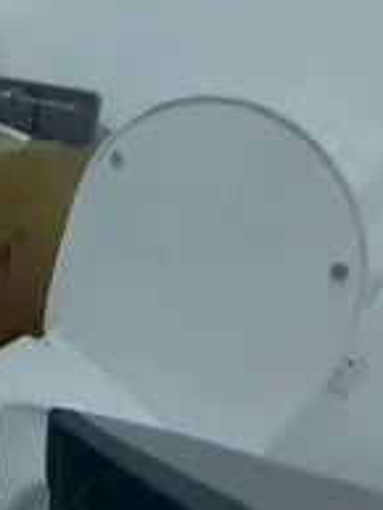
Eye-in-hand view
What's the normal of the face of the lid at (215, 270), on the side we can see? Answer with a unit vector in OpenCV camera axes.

[-0.44, 0.21, -0.87]

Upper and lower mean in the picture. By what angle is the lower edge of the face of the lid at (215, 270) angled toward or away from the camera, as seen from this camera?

Away by 15°

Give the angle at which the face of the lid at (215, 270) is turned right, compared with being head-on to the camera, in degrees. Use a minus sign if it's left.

-24

